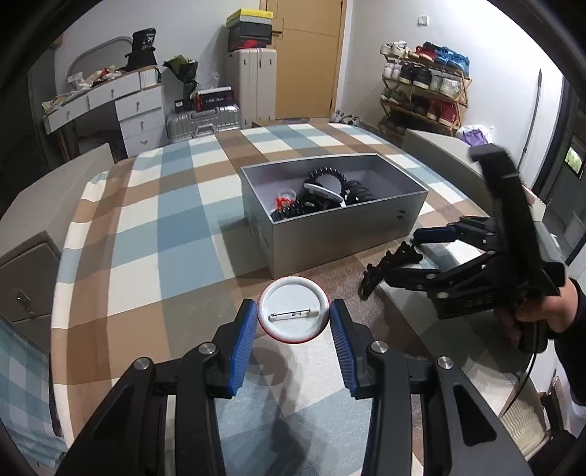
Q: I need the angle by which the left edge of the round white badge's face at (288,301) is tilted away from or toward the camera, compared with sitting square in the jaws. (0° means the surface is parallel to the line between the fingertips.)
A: 2° toward
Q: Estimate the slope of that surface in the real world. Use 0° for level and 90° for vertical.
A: 9°
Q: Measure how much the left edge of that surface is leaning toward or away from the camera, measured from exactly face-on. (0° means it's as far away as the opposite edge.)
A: 2° toward
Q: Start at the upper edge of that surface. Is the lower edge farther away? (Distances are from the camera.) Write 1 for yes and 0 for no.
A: 0
